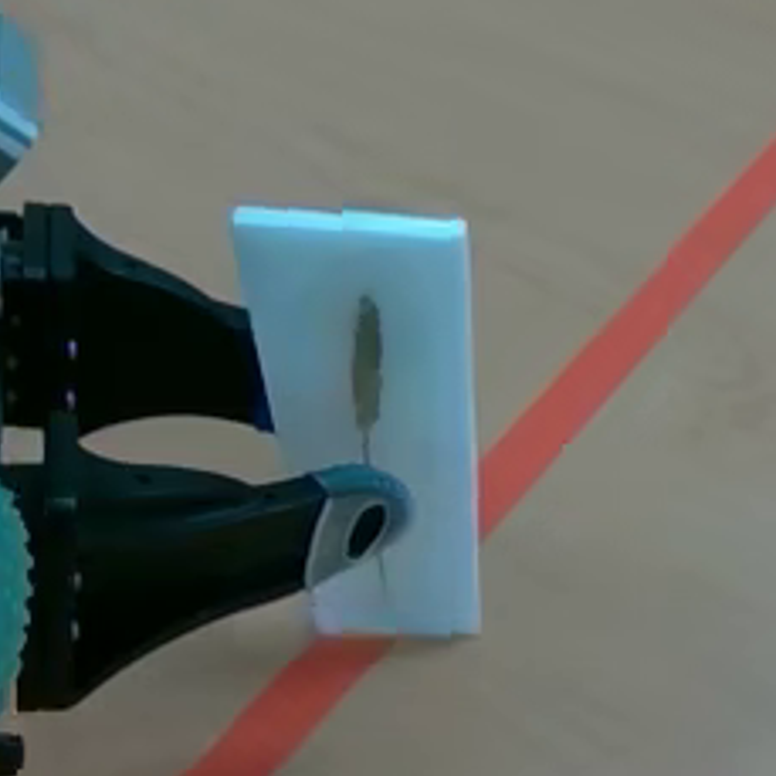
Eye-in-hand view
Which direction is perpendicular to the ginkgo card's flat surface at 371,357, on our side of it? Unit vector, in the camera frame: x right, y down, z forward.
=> (-0.02, 0.63, -0.77)
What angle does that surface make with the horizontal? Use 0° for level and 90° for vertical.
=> 83 deg.
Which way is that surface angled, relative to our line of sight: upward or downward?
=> Down.
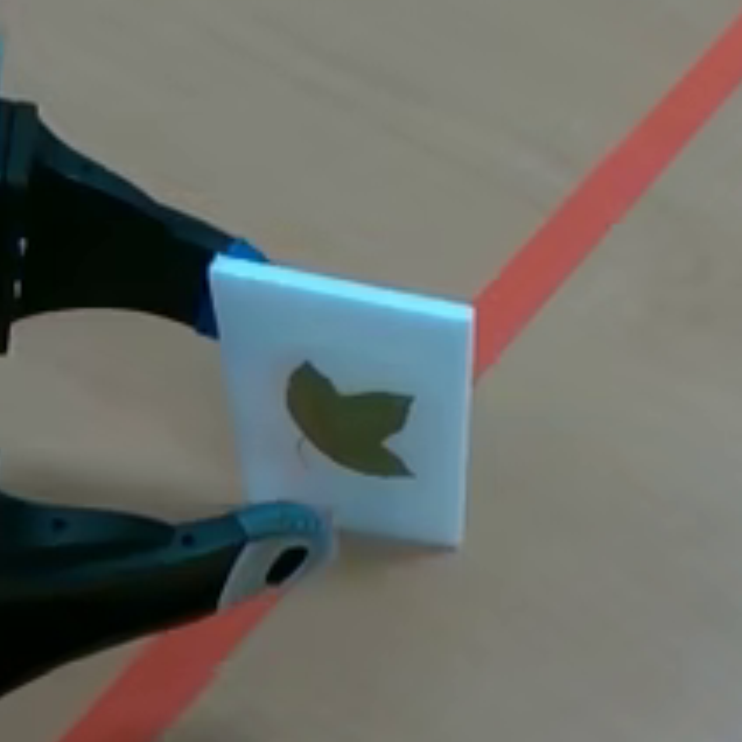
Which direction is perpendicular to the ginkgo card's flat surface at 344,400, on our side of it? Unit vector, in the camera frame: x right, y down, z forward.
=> (-0.22, 0.71, -0.67)
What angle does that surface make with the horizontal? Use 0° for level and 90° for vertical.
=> 86 deg.
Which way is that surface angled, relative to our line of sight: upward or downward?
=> Down.
